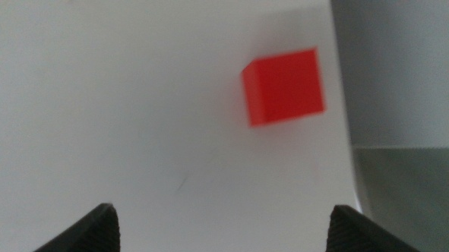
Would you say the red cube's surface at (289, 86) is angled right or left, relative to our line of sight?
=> Right.
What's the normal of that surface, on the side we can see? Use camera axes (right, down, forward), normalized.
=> x=0.16, y=-0.01, z=-0.99
